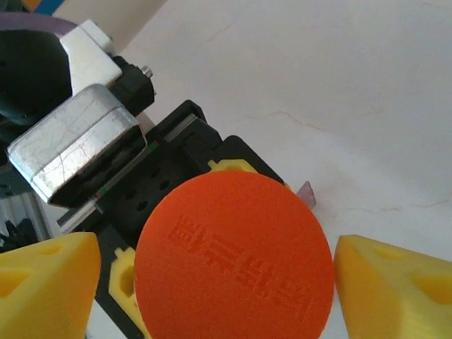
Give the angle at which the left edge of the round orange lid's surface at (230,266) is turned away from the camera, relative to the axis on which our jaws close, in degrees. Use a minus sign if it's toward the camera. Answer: -4
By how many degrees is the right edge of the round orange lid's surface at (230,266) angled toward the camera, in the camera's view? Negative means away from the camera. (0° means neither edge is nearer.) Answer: -7
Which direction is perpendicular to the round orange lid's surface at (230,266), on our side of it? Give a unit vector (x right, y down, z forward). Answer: (0.10, -0.28, -0.95)
